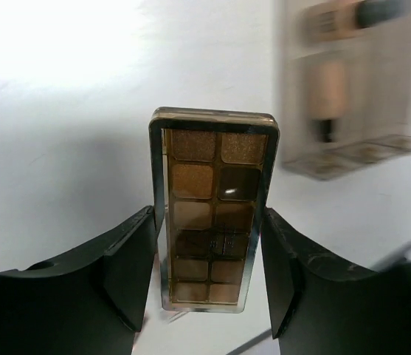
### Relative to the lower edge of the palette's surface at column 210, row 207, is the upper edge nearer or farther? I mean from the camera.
Nearer.

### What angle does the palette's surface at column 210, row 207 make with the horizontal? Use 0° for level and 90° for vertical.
33 degrees.

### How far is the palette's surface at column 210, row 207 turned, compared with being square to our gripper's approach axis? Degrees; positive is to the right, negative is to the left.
1

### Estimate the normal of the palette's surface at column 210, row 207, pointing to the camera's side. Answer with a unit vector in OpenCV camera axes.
[-0.04, 0.55, -0.83]

